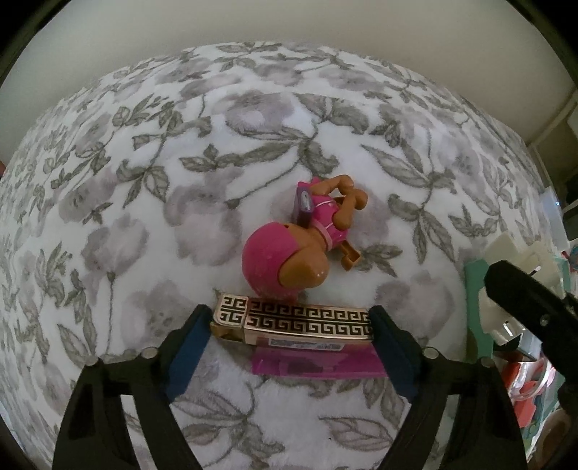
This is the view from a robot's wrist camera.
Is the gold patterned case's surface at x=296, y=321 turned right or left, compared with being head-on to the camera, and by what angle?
Right by 9 deg

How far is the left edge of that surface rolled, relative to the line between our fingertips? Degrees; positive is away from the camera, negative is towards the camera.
-5

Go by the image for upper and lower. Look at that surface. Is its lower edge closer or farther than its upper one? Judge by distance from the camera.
Closer

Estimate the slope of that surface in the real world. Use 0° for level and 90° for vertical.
33 deg

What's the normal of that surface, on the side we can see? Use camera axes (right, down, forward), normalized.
[0.11, -0.79, -0.61]

